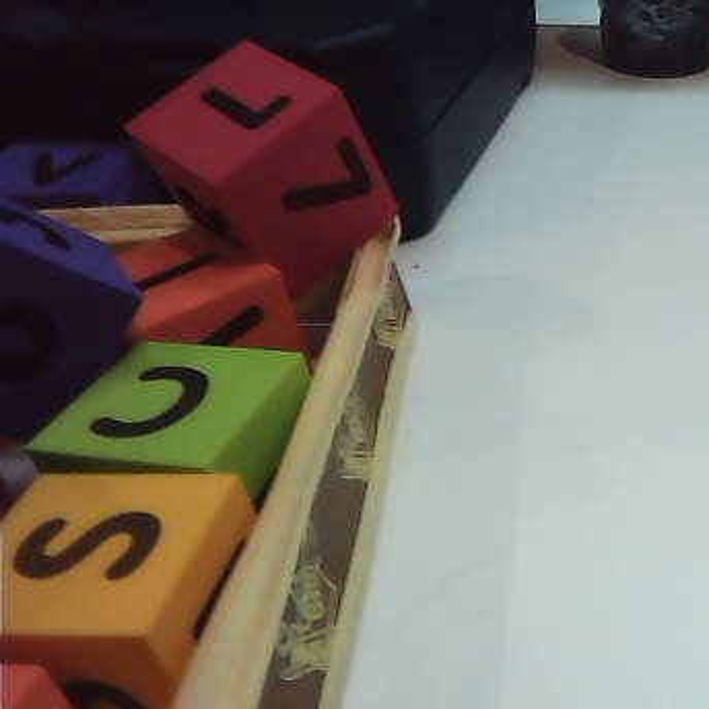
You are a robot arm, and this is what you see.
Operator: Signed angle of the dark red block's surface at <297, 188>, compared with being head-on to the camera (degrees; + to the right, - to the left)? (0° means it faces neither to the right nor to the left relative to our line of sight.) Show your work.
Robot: Normal (right, down, forward): (0.57, 0.36, -0.73)
Result: 33
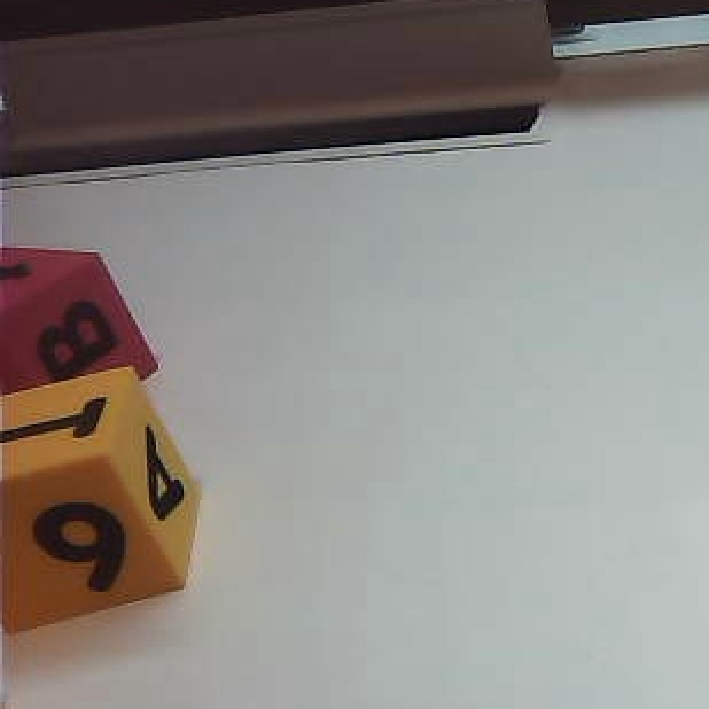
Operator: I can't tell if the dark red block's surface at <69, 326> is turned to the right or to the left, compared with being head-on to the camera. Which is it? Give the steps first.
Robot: Normal (right, down, forward): (0.74, 0.10, -0.67)
Result: To the right.
